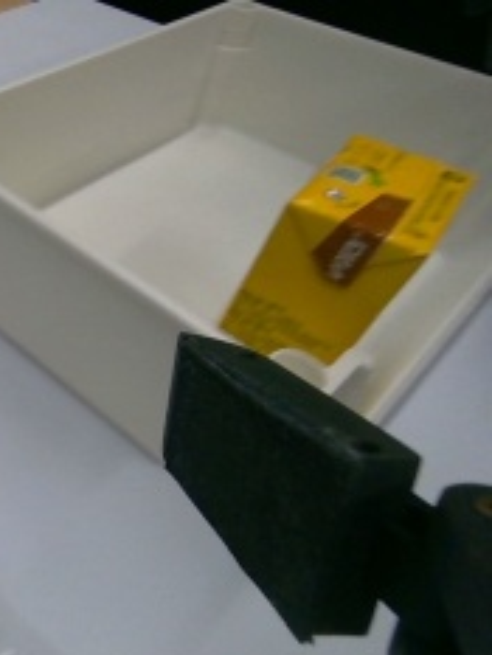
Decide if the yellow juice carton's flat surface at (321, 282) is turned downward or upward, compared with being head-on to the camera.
Down

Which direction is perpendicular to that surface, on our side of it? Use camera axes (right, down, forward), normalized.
[-0.39, 0.51, -0.76]

